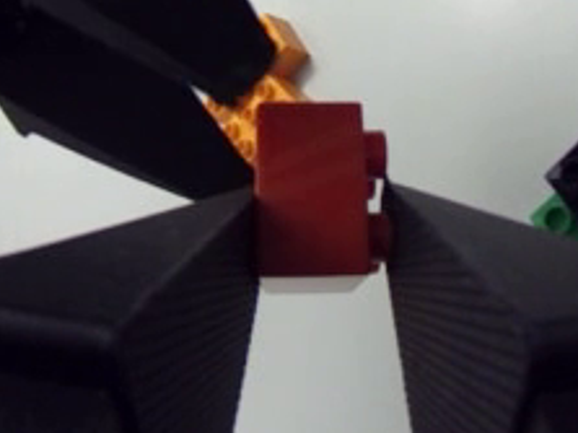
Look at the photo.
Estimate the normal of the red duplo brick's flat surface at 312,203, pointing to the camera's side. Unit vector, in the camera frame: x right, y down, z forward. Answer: (-0.04, -0.14, -0.99)
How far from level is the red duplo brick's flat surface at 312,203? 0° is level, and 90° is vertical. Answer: 43 degrees
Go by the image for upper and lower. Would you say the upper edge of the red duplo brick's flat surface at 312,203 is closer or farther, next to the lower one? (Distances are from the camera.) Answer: farther
